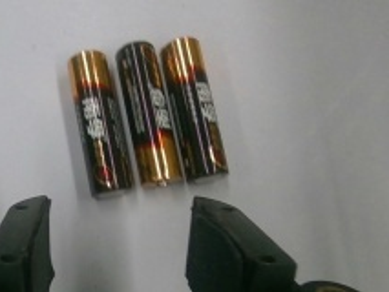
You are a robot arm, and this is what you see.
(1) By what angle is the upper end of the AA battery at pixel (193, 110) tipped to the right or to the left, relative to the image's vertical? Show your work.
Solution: Ends: upper (179, 38); lower (206, 178)
Result: Left by 11 degrees
